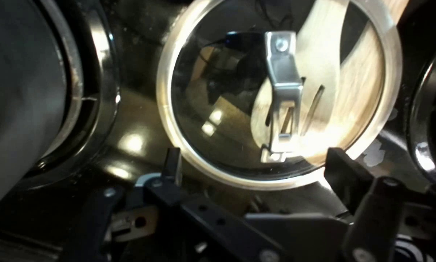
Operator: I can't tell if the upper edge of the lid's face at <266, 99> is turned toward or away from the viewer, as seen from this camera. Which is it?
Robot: Toward
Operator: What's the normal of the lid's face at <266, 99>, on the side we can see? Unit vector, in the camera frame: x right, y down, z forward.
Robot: [-0.04, 0.48, -0.87]
